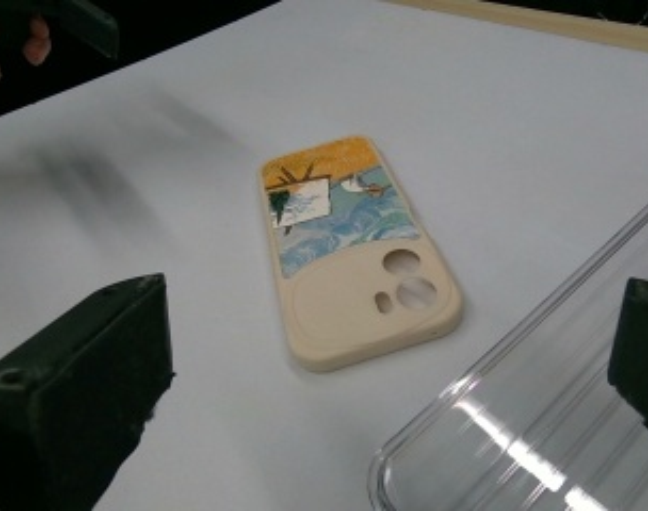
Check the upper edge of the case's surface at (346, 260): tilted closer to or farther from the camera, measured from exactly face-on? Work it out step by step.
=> Normal (right, down, forward): x=-0.18, y=-0.70, z=-0.69
Result: farther
